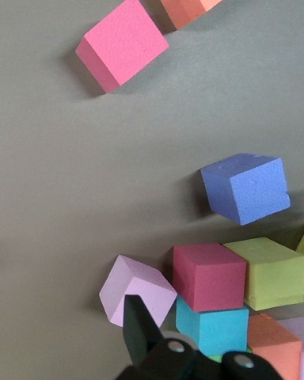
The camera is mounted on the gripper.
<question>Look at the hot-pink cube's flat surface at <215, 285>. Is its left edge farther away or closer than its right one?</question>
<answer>Closer.</answer>
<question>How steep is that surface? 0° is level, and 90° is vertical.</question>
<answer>2°.</answer>
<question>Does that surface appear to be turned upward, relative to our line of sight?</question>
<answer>No.</answer>
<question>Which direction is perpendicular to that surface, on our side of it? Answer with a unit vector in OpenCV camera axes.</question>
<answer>x=0.35, y=0.17, z=-0.92</answer>
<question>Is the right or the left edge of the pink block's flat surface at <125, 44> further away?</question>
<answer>Right.</answer>
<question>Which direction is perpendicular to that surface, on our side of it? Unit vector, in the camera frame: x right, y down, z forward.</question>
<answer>x=0.35, y=0.20, z=-0.91</answer>
